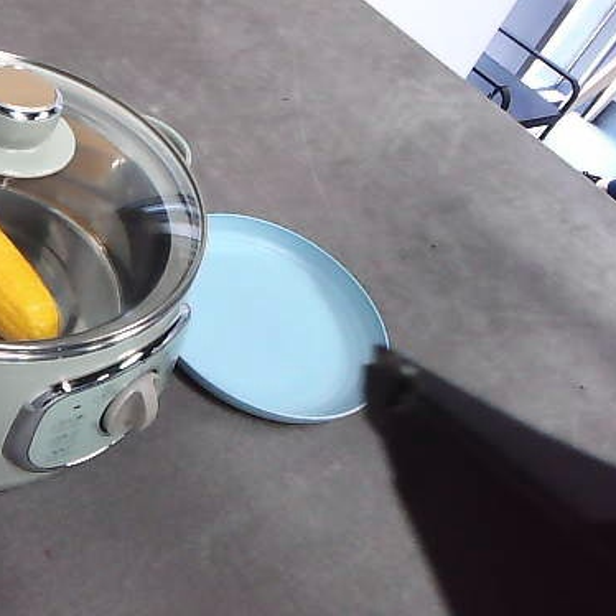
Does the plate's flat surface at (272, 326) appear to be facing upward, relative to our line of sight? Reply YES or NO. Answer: YES
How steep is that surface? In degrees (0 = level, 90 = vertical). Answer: 1 deg
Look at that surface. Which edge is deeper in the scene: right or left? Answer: right
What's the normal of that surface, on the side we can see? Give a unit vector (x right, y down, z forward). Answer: x=0.43, y=-0.64, z=-0.64
